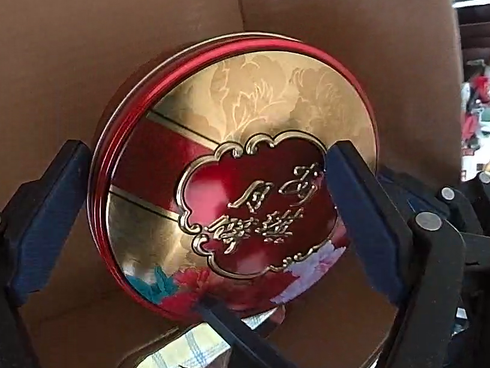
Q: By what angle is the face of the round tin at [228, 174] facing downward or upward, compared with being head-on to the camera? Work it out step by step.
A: Normal (right, down, forward): x=0.42, y=0.36, z=-0.83
Result: down by 22°
